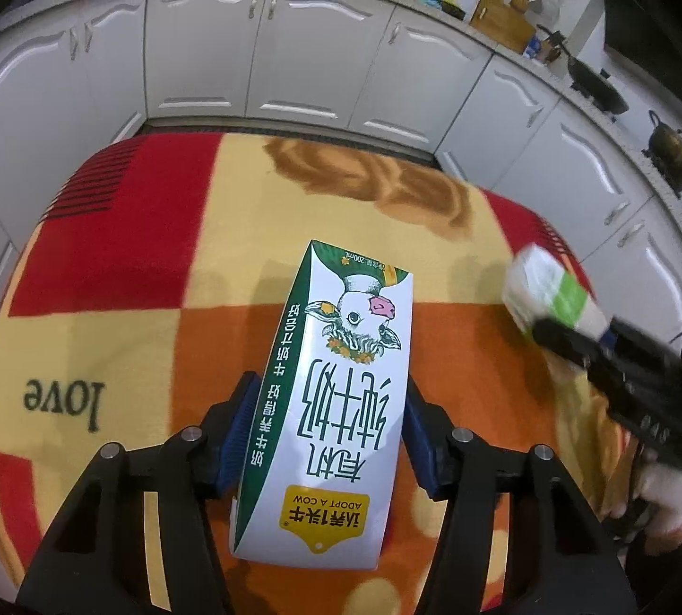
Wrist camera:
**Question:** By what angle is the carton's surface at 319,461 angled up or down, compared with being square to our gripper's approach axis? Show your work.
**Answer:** Normal (right, down, forward): (0.29, -0.40, -0.87)
Fingers: (-0.06, -0.26, 0.96)
Result: 39° up

